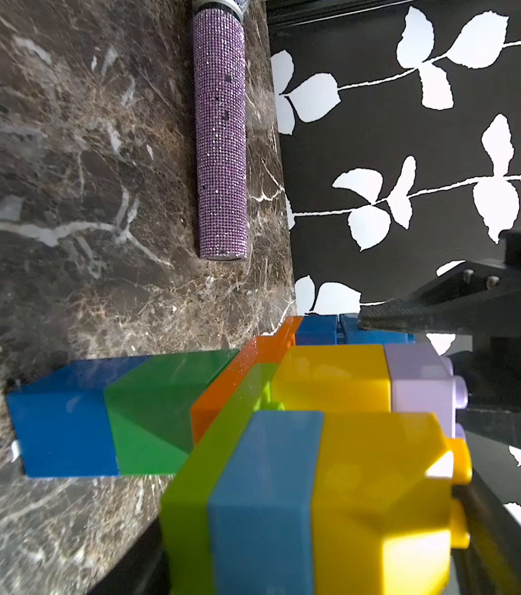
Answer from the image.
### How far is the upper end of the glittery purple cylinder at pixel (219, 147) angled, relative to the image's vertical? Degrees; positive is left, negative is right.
1

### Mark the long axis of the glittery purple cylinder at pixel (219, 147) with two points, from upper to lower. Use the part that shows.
(215, 7) and (222, 260)

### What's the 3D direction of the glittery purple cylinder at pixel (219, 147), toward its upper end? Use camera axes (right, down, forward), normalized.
x=-0.03, y=-1.00, z=0.00

